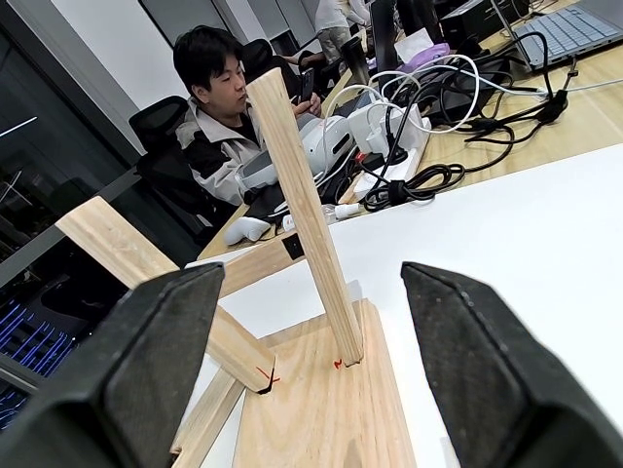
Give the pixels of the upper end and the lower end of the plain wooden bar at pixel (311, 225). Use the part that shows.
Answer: (261, 73) and (355, 363)
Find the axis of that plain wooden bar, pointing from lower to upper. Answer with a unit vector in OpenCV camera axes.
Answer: (-0.30, -0.90, -0.33)
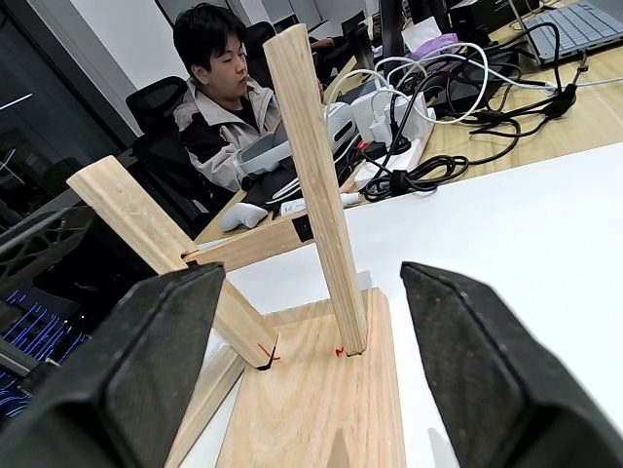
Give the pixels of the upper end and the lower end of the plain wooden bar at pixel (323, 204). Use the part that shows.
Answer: (282, 29) and (357, 353)
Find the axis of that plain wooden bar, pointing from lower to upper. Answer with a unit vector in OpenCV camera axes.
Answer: (-0.23, -0.88, -0.42)
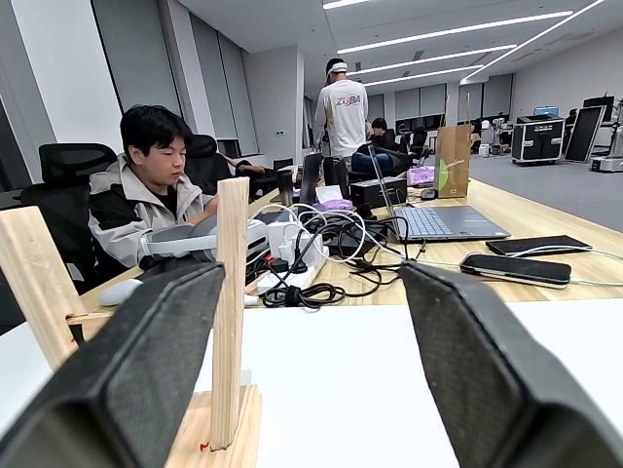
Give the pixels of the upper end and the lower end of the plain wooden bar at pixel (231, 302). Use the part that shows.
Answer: (236, 176) and (224, 449)
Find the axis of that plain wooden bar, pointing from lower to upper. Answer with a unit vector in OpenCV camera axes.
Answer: (0.08, -0.99, -0.07)
